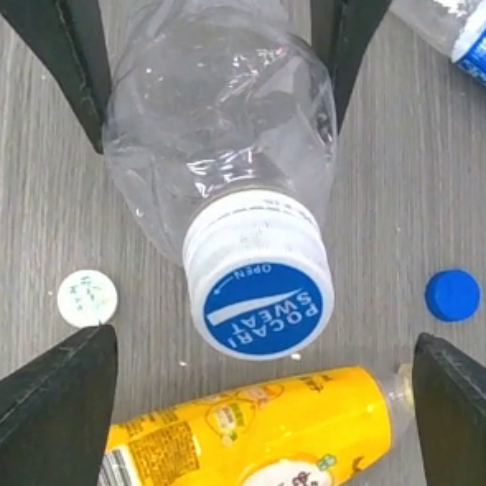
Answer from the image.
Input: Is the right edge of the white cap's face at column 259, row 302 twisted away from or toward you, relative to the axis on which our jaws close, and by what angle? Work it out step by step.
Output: Normal (right, down, forward): (0.07, 0.59, -0.80)
Line between the fingertips: (1.00, 0.00, -0.04)
Result: 6 degrees away from me
